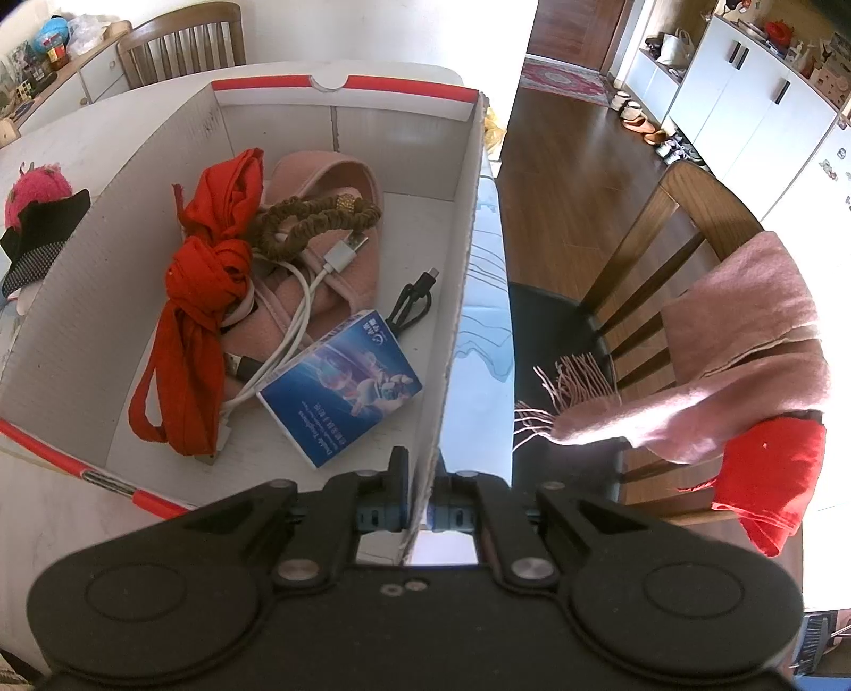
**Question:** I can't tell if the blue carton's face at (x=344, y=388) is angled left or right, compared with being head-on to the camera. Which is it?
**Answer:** Right

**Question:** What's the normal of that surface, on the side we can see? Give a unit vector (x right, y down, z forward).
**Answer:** (0.40, -0.07, -0.91)

